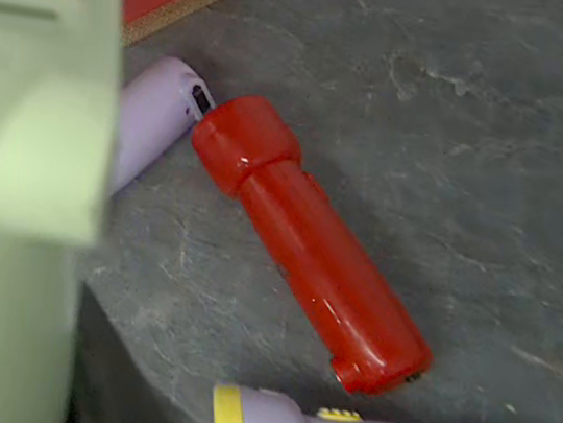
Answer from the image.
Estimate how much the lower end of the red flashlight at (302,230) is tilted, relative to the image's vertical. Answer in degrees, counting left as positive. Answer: -32
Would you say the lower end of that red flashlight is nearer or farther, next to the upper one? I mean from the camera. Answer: nearer
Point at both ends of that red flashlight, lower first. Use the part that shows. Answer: (399,384) and (223,103)
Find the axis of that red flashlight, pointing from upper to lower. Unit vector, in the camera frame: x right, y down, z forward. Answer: (0.48, 0.84, -0.25)
